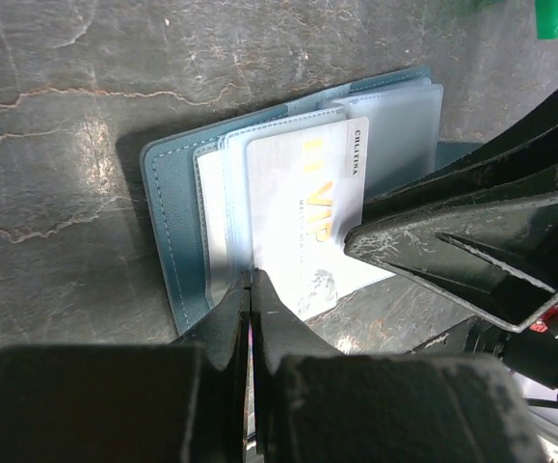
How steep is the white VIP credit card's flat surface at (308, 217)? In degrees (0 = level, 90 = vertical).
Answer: 10 degrees
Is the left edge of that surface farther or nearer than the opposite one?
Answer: nearer
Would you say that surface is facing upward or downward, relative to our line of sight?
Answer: downward
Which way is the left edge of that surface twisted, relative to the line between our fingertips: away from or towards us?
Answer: towards us
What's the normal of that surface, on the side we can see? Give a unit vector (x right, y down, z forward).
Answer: [0.55, 0.40, -0.73]
